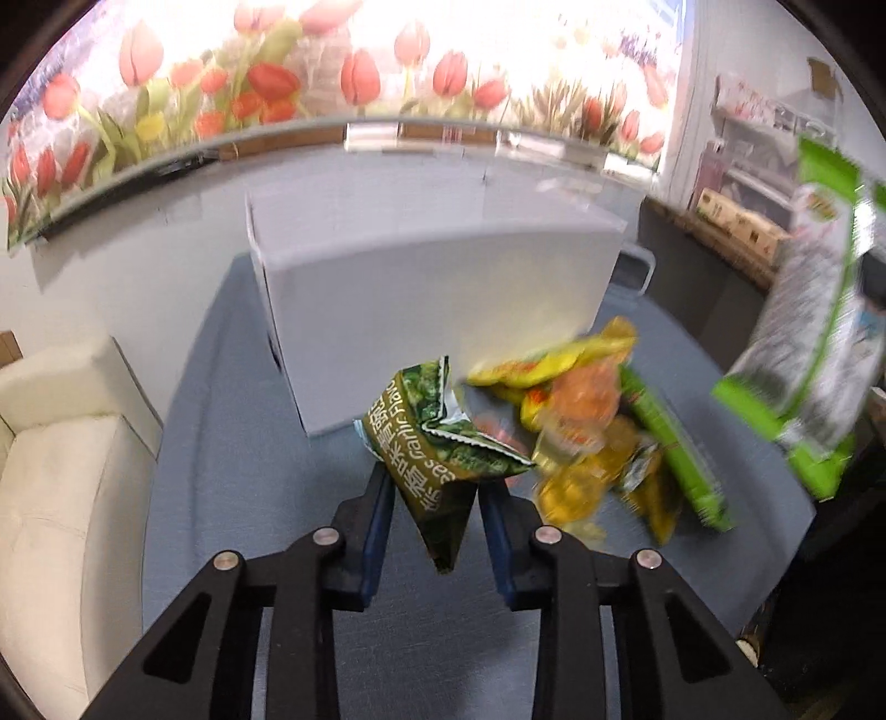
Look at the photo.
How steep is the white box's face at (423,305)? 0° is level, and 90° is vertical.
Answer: 90 deg
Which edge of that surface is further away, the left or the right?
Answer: right
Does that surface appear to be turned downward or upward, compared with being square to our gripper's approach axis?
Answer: down
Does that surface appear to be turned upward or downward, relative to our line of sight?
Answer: down
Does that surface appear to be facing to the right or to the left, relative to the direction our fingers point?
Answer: right
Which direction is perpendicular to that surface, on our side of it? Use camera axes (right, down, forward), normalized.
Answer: [0.52, 0.59, -0.61]
